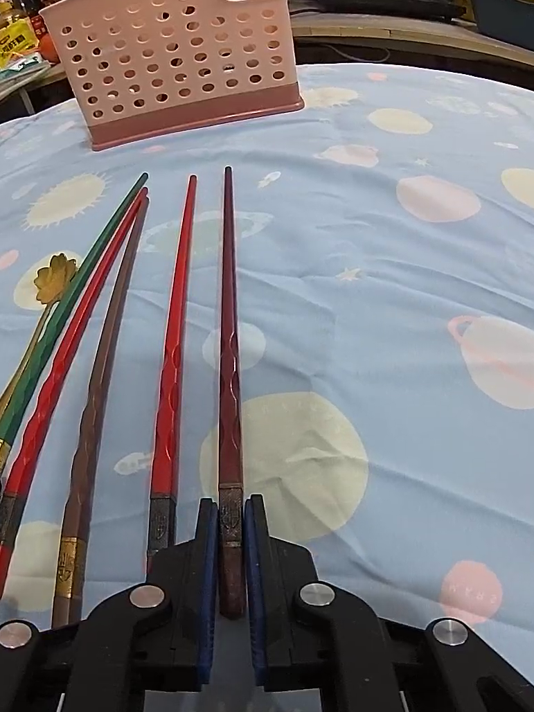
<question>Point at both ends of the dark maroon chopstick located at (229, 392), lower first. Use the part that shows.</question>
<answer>(232, 618) and (228, 166)</answer>
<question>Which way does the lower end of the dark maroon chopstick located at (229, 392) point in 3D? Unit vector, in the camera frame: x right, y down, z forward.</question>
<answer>x=0.06, y=0.77, z=-0.63</answer>
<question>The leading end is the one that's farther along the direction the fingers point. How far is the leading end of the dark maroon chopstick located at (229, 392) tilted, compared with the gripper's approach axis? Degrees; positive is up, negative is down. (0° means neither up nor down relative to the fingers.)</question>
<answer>43</answer>
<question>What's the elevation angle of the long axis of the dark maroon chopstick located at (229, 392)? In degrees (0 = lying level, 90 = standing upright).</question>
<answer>1°.</answer>
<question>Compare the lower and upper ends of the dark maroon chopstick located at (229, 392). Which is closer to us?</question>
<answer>Lower.</answer>
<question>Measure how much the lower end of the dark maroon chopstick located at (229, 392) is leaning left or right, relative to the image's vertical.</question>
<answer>0°.</answer>
